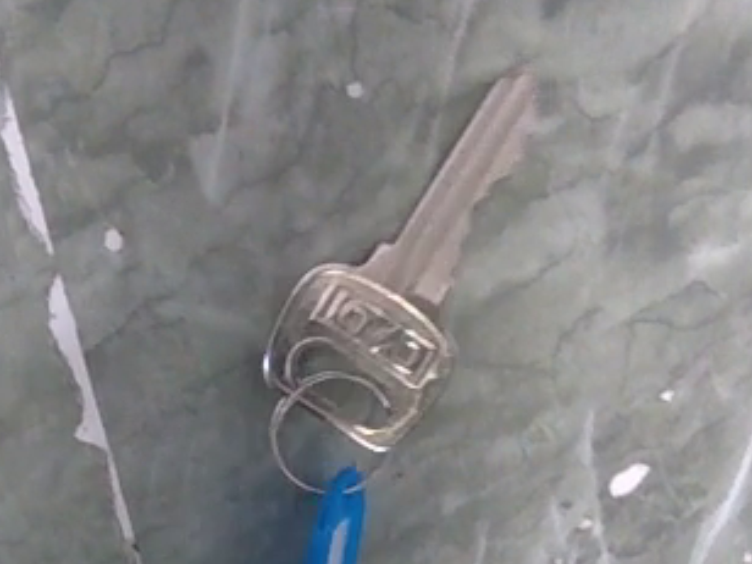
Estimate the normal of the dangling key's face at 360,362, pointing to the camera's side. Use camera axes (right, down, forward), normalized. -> [0.25, 0.20, -0.95]
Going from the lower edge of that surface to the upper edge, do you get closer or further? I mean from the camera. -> closer
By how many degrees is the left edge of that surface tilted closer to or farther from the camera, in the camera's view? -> closer to the camera by 14°
